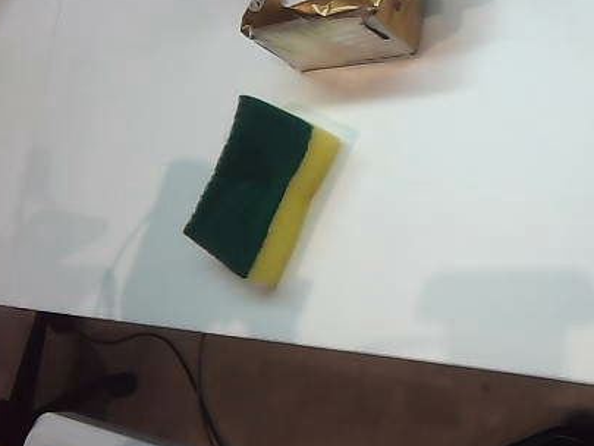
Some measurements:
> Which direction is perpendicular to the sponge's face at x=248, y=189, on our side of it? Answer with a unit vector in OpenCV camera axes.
x=-0.70, y=-0.20, z=-0.69
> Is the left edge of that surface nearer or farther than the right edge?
farther
